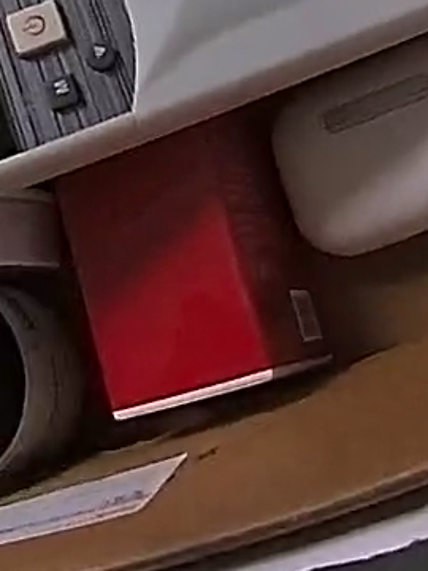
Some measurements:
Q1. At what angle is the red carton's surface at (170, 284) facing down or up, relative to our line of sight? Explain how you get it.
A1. Normal (right, down, forward): [-0.41, 0.03, -0.91]
Result: Down by 2°

